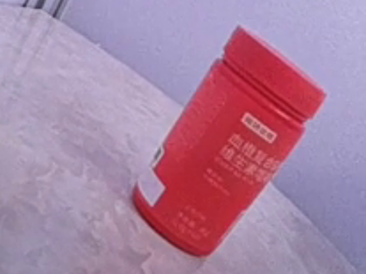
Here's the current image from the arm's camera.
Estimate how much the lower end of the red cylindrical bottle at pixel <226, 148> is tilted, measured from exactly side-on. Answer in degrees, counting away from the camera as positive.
11

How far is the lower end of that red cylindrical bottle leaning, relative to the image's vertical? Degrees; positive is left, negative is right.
34

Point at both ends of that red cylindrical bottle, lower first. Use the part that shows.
<163, 236> and <285, 58>

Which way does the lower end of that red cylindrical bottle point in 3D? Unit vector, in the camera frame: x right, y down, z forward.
(-0.56, 0.80, 0.22)

